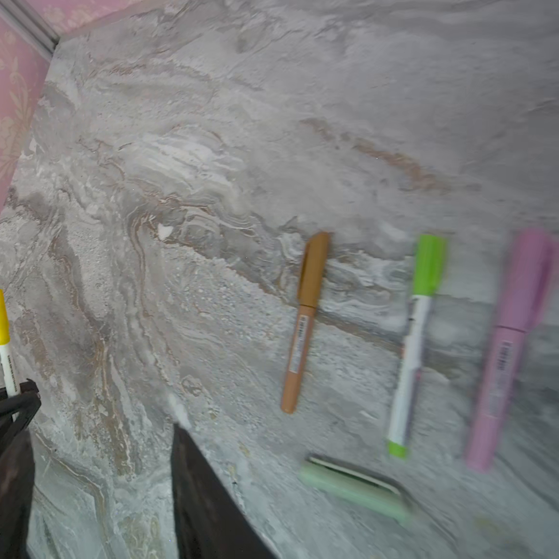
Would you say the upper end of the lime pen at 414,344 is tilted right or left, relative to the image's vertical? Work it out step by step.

Ends: upper 435,234; lower 392,454
Result: Right

